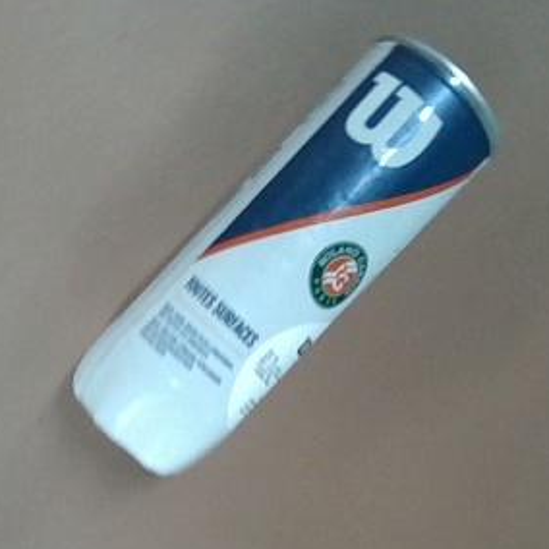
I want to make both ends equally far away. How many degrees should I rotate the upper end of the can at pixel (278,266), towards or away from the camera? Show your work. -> Ends: upper (459,68); lower (117,444)
Axis, lower to upper (right, down, forward): (0.67, -0.73, 0.09)
Result: turn it towards the camera by 7 degrees
